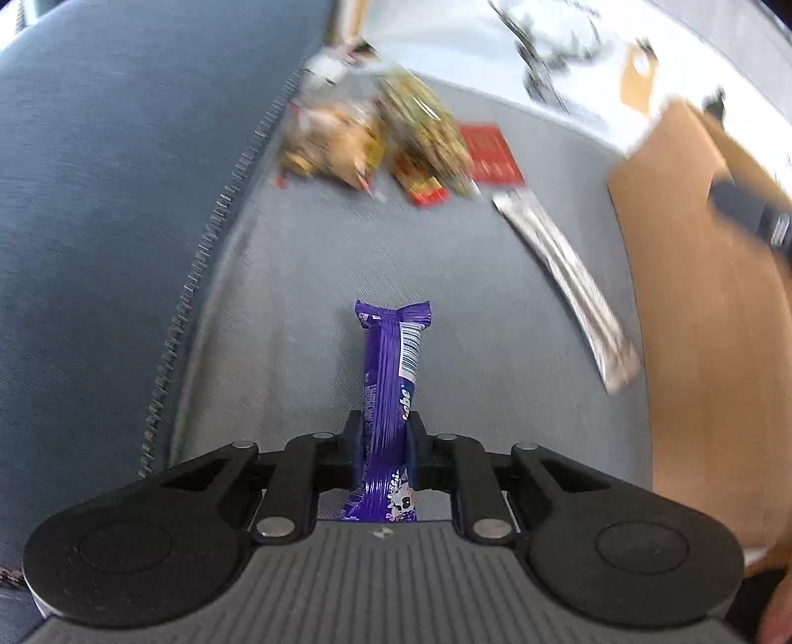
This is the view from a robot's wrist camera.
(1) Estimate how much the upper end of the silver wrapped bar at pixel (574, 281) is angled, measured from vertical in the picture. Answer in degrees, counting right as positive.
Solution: -32
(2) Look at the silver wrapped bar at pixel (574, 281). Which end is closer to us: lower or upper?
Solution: lower
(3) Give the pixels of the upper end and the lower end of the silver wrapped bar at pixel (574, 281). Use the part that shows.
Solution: (507, 184) and (630, 385)
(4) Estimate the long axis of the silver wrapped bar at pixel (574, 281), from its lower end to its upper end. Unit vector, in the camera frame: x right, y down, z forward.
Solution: [-0.42, -0.85, 0.31]
